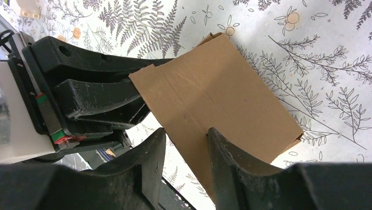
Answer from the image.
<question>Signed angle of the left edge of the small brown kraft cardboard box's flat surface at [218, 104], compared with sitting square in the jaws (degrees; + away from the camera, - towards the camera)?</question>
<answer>-16</answer>
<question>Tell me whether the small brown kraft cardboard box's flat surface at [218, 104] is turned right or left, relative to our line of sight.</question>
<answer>right</answer>
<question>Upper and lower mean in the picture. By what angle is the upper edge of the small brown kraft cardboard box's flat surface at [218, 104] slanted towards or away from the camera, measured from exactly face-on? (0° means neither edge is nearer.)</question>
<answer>away from the camera by 23 degrees</answer>
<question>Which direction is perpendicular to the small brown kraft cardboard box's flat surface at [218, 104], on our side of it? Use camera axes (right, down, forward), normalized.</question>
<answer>(0.25, -0.35, -0.90)</answer>
